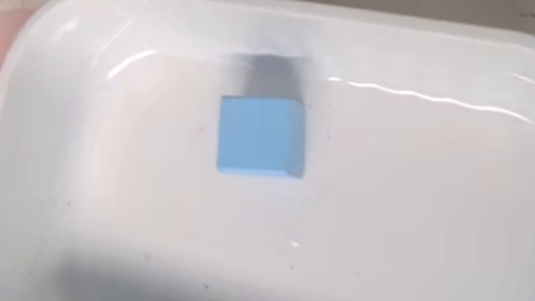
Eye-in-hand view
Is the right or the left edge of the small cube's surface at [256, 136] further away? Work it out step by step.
Normal (right, down, forward): (-0.22, -0.11, -0.97)
Result: Left.
